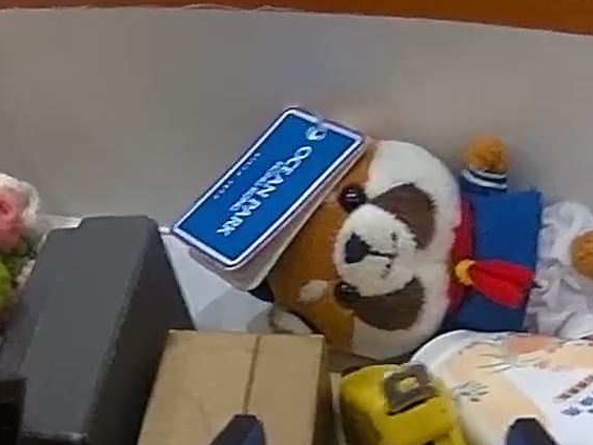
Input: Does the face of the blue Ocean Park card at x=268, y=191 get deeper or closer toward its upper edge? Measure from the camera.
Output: deeper
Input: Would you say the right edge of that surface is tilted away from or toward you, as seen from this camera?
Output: toward
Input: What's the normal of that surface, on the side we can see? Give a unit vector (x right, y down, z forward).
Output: (-0.38, -0.64, -0.66)
